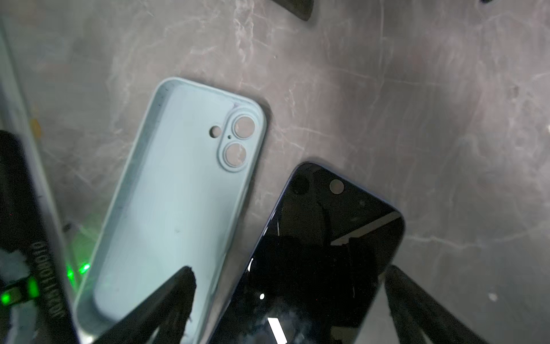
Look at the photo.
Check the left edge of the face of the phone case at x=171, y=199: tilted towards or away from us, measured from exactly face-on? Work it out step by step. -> Normal (right, down, forward): x=-0.08, y=-0.07, z=-0.99
Result: away
